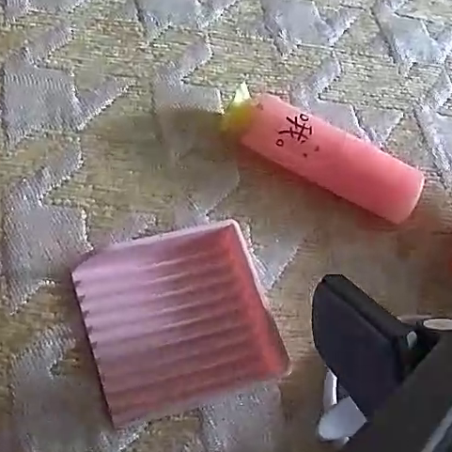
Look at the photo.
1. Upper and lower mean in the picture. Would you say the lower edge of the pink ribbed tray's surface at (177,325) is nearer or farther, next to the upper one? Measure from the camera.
Nearer.
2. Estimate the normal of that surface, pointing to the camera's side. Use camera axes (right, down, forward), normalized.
x=0.16, y=-0.41, z=-0.90
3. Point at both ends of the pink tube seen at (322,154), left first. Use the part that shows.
(228,105) and (416,203)
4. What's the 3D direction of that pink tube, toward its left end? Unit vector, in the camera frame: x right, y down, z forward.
x=-0.89, y=-0.46, z=-0.06
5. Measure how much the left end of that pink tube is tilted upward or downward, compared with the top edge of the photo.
28 deg up.
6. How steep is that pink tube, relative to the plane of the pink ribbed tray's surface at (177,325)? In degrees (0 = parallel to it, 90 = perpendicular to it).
6 deg.
